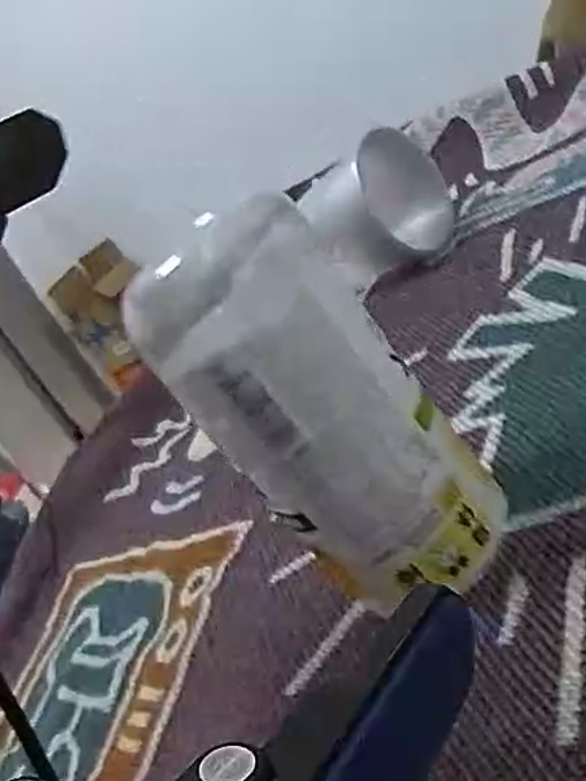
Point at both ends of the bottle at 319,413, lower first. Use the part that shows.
469,583 and 185,233
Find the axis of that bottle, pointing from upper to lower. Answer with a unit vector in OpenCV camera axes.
(0.63, 0.74, 0.24)
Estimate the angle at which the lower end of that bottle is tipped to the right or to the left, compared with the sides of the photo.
right by 39 deg
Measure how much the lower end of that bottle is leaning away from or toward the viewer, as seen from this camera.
away by 18 deg
